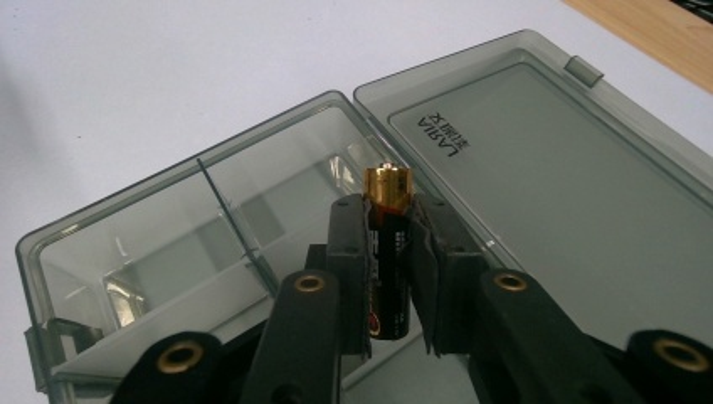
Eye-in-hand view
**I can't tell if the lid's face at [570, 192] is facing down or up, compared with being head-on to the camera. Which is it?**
Up

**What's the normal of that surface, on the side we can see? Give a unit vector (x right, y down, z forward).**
x=0.01, y=-0.46, z=-0.89

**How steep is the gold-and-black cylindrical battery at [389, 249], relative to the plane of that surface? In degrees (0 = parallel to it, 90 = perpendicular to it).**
22°

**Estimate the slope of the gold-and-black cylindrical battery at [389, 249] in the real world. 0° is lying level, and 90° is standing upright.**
23°

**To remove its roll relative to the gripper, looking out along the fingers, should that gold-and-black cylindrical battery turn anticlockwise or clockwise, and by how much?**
Turn it clockwise by 3°

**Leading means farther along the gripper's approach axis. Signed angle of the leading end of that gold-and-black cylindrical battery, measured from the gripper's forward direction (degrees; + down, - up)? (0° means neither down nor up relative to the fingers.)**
-67

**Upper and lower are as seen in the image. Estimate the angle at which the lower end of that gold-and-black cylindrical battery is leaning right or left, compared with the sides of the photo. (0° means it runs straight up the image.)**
Right by 3°

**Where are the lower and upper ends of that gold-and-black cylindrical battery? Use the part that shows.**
[393, 339] and [385, 163]

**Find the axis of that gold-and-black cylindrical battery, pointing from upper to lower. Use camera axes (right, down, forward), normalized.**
x=0.04, y=1.00, z=-0.09

